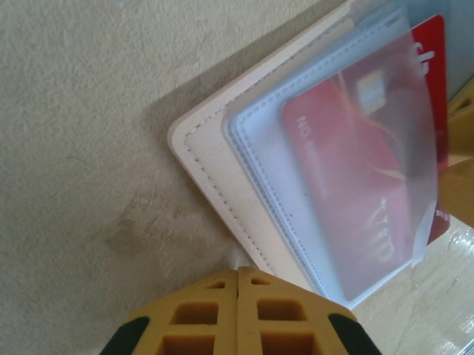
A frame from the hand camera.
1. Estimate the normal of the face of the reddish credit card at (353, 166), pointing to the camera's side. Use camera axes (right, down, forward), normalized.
[0.31, 0.37, -0.87]
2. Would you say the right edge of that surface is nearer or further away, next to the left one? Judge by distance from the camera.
further away
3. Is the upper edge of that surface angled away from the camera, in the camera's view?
no
